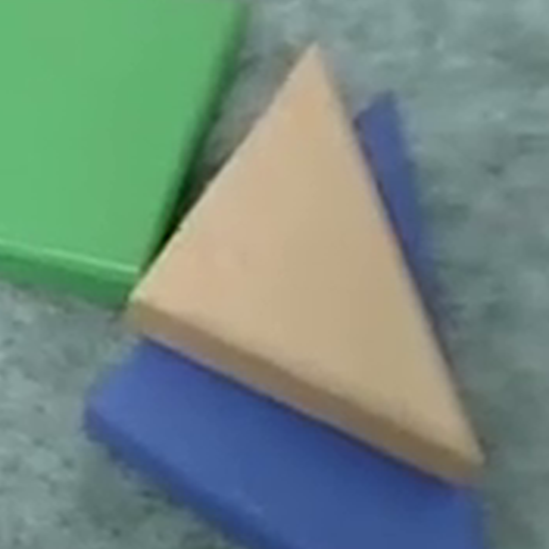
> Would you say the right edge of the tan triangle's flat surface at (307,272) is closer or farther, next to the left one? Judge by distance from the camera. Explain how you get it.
Normal (right, down, forward): x=0.13, y=-0.45, z=-0.88
Result: farther
